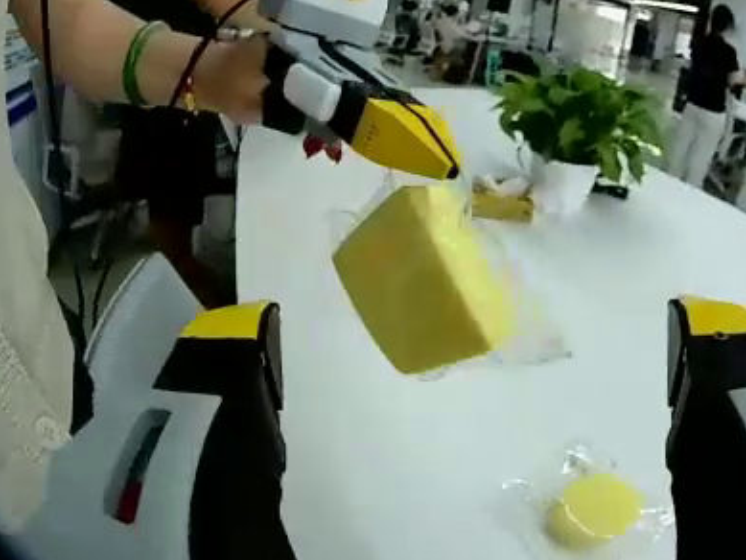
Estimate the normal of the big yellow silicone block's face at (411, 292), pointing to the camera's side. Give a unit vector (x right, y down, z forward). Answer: [-0.68, 0.16, -0.72]
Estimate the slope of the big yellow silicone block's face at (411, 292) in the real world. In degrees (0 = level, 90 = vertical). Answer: 71°
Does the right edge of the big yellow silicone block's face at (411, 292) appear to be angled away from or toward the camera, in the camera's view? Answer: Toward
